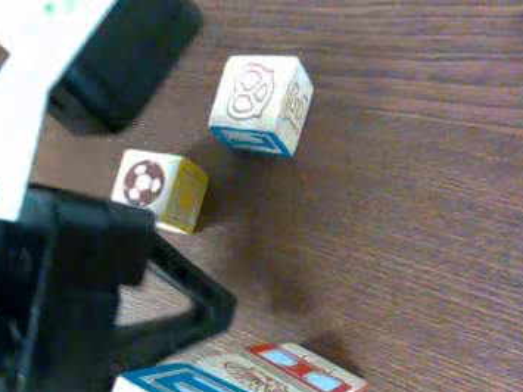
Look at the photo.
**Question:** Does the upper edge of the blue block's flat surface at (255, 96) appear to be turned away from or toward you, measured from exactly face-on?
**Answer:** away

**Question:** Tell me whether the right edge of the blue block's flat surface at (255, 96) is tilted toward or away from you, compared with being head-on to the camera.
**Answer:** toward

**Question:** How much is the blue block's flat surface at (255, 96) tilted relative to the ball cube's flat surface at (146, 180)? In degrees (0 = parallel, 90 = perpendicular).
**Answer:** 0 degrees

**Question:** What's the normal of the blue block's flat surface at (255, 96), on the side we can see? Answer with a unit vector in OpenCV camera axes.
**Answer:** [-0.30, -0.26, -0.92]

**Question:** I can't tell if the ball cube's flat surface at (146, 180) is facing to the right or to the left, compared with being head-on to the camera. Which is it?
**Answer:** left

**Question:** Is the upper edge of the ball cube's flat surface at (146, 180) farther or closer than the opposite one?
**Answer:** farther

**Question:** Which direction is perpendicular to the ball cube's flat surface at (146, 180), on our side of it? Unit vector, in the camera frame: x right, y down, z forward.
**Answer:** [-0.29, -0.26, -0.92]

